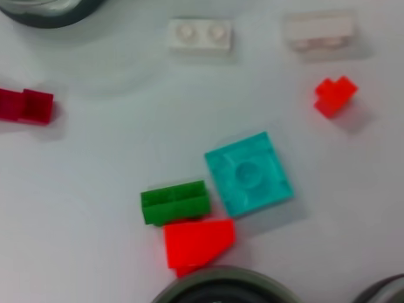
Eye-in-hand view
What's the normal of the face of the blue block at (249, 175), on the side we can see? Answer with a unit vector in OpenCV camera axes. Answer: (-0.02, -0.18, -0.98)
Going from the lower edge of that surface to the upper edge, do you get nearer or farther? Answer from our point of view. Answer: farther
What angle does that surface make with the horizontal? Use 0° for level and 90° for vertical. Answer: 2 degrees
